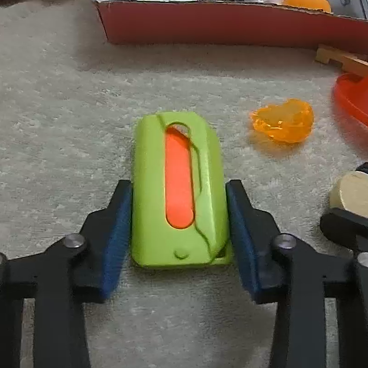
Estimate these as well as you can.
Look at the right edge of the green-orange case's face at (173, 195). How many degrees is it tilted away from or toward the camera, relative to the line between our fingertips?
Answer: 4 deg toward the camera
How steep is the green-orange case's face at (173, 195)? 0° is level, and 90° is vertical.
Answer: 7 deg
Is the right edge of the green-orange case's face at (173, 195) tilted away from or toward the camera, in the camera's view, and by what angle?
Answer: 4 deg toward the camera
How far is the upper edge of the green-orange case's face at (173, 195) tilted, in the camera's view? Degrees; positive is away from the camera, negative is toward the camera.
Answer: 18
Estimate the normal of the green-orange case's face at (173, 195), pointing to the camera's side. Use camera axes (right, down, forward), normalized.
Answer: [-0.04, -0.35, -0.94]
